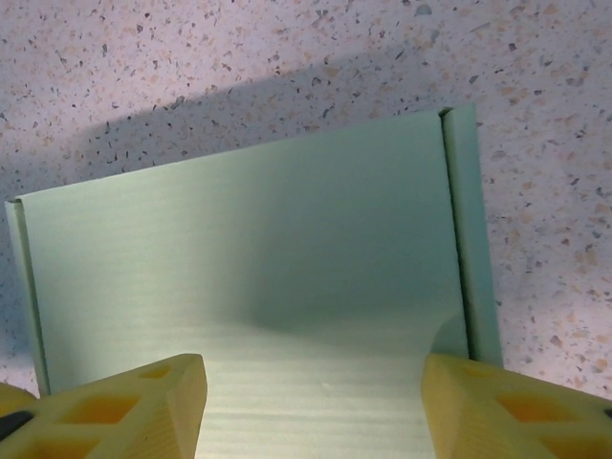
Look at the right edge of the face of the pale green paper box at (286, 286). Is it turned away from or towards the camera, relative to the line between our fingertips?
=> Towards
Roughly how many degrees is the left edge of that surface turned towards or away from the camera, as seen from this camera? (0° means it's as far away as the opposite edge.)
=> 19° away
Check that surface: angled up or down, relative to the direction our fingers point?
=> Up
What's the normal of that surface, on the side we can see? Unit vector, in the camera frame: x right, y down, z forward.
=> x=-0.27, y=0.03, z=-0.96
